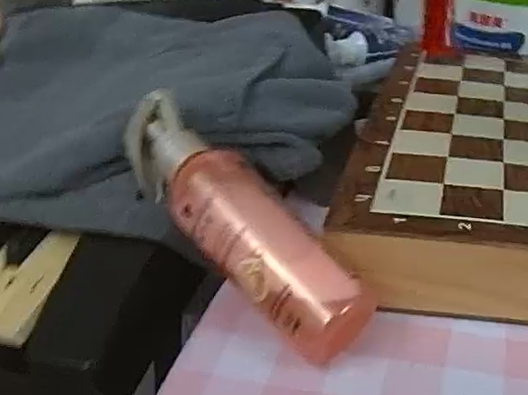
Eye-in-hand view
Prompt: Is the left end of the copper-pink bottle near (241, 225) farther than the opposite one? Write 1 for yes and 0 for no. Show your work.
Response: Ends: left (130, 113); right (357, 335)
Axis, right to left (right, down, forward): x=-0.63, y=-0.57, z=0.52
Result: 1

